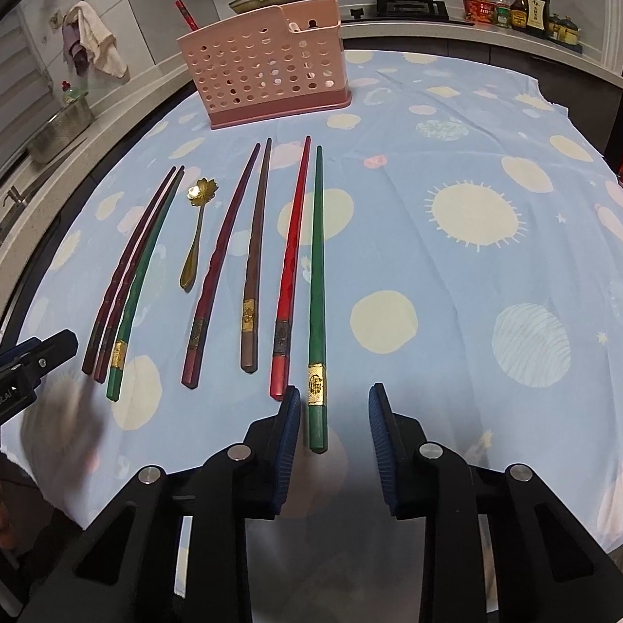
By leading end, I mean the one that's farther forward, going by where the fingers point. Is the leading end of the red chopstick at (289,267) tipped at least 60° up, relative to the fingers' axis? no
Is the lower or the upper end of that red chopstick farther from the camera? the upper end
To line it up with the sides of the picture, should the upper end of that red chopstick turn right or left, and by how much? turn it left by 7°
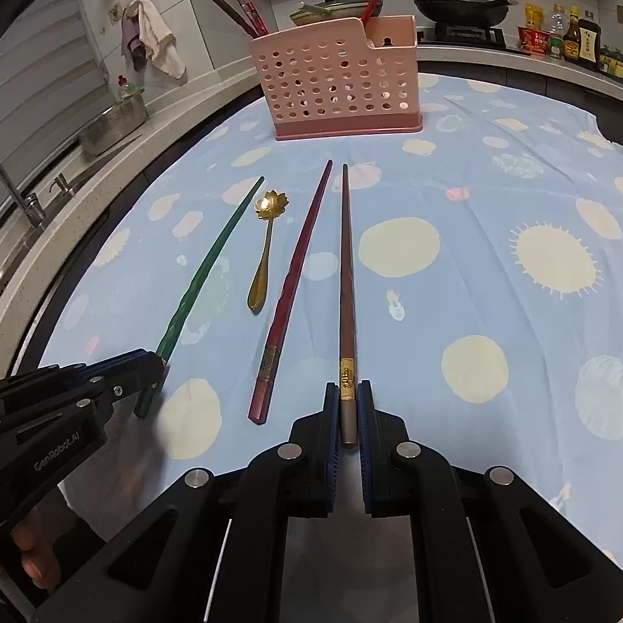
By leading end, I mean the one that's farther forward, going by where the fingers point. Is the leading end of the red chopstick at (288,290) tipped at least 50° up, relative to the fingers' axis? no
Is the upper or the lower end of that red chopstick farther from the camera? the upper end
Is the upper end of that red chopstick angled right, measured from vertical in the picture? yes
